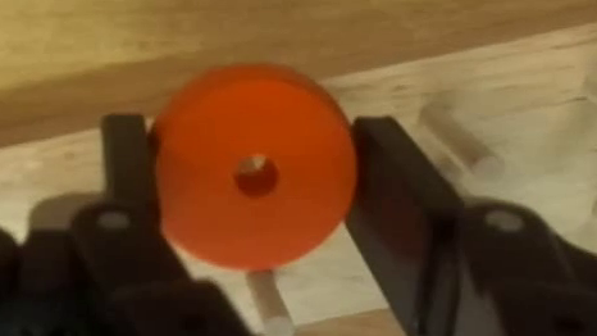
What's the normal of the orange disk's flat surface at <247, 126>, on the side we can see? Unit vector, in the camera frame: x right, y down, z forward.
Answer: x=0.22, y=0.24, z=-0.95
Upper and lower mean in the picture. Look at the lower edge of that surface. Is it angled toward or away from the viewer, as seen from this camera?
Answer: Away.
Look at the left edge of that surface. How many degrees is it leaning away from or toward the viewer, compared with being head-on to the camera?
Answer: Toward by 10 degrees.
